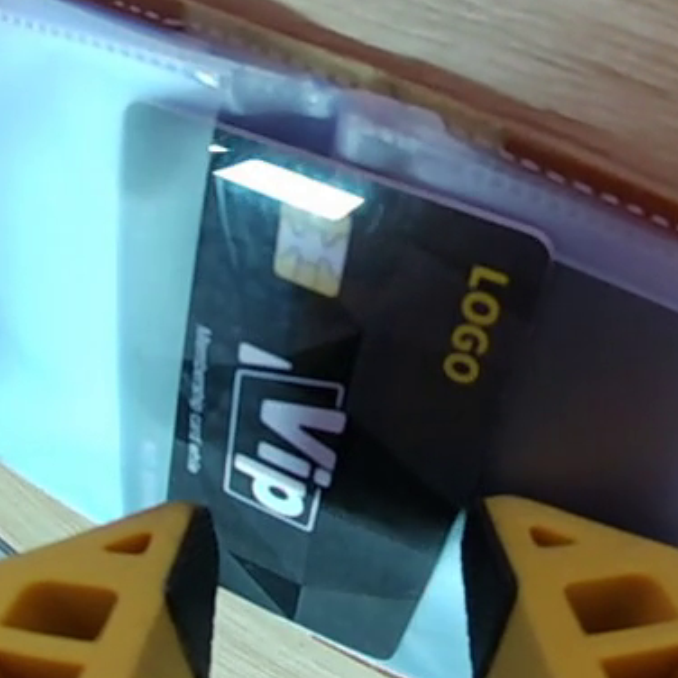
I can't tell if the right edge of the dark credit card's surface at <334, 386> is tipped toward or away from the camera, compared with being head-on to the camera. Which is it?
toward the camera
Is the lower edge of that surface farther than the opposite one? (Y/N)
Y
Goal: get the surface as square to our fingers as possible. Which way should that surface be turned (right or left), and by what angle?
turn it right by 24 deg
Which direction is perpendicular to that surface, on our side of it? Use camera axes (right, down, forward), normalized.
x=-0.39, y=0.47, z=-0.79
